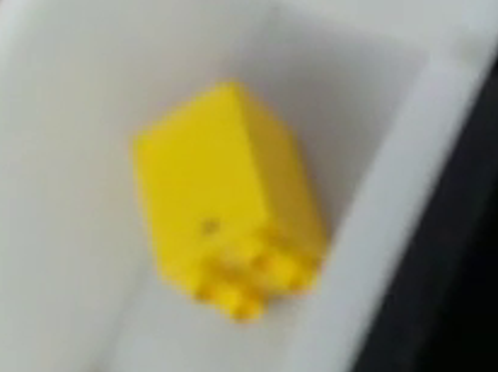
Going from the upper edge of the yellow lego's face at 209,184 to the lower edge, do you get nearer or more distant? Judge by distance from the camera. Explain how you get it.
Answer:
Normal (right, down, forward): (-0.49, -0.38, -0.79)
Result: nearer
